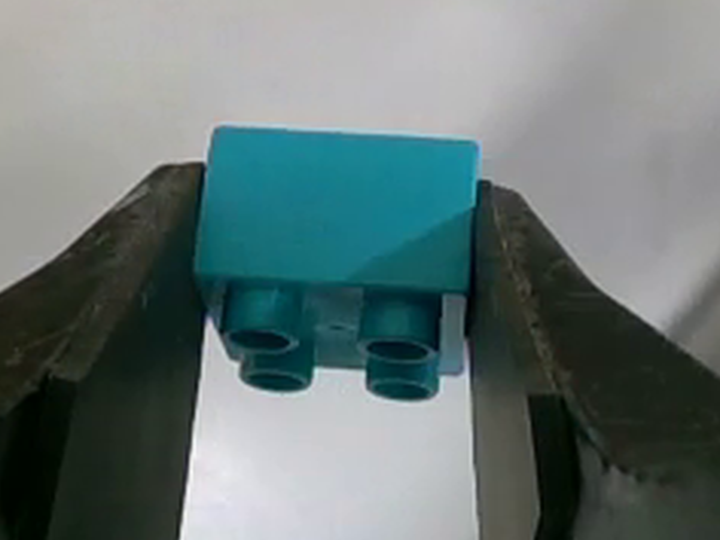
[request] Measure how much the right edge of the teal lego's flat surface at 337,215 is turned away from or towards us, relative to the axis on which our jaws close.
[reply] 2° towards us
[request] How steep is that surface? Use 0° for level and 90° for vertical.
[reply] 45°
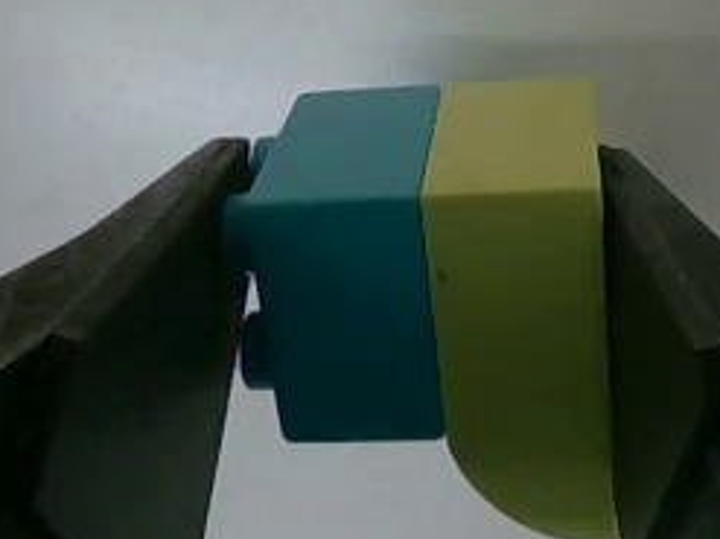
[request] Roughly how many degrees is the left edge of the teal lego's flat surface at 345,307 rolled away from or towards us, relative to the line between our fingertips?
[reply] 7° away from us
